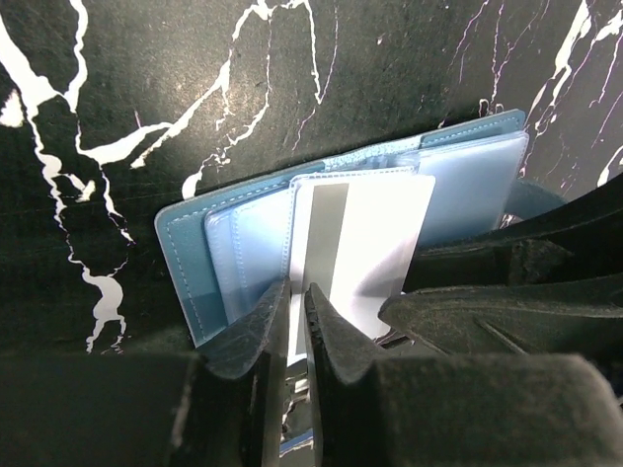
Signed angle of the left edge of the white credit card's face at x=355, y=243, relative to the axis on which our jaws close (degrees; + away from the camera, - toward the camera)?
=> -22
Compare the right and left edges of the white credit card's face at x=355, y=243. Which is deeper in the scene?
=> Right
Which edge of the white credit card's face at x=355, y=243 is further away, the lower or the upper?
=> Lower
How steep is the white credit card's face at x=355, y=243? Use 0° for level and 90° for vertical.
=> 10°
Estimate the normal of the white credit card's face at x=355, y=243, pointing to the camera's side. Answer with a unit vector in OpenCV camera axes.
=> [0.39, 0.52, -0.76]
